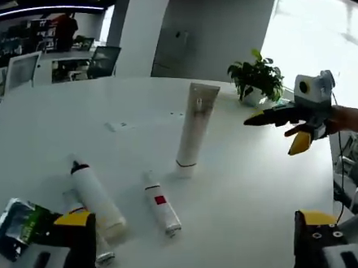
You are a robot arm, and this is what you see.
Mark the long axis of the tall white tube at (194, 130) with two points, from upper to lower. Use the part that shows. (207, 83) and (182, 176)
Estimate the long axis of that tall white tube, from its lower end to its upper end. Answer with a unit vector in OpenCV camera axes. [0.20, -0.88, -0.43]
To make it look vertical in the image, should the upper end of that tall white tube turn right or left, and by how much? Turn it left by 15 degrees.
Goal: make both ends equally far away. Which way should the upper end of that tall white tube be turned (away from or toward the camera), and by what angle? Turn it away from the camera by 25 degrees.
